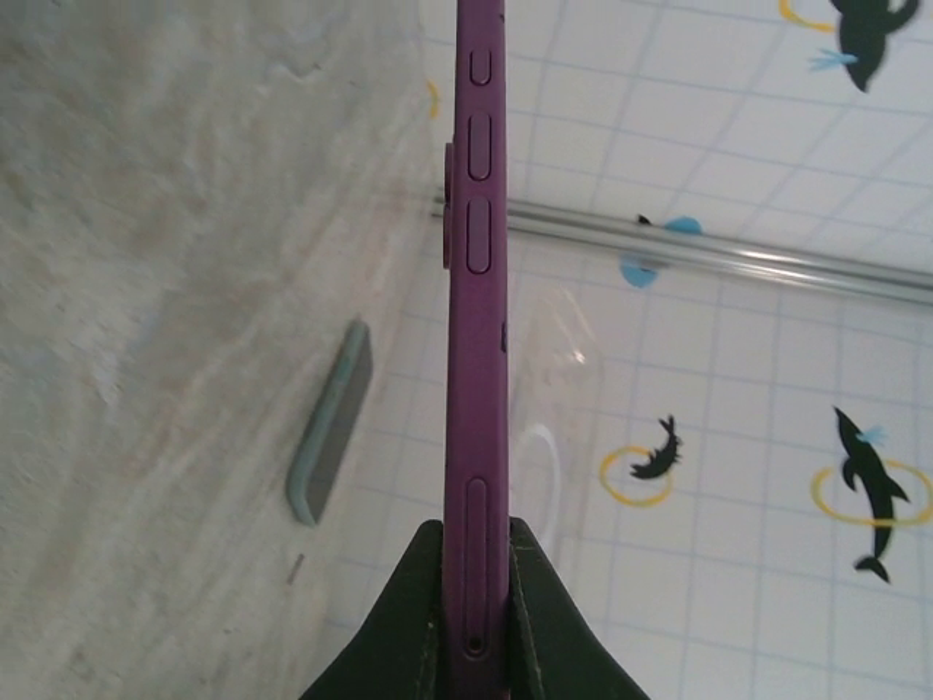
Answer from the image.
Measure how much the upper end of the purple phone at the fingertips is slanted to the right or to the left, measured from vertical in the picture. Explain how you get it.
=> Ends: upper (477, 0); lower (476, 697)
Result: 0 deg
